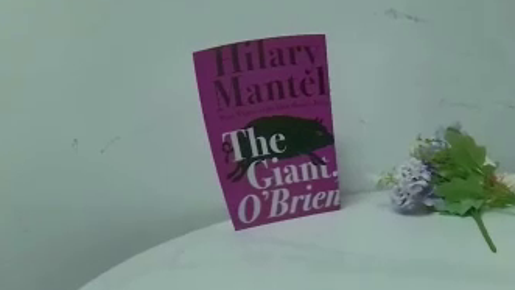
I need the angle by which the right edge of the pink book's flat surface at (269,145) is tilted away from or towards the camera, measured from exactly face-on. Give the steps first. Normal (right, down, forward): x=-0.06, y=0.03, z=-1.00
Result: towards by 1 deg
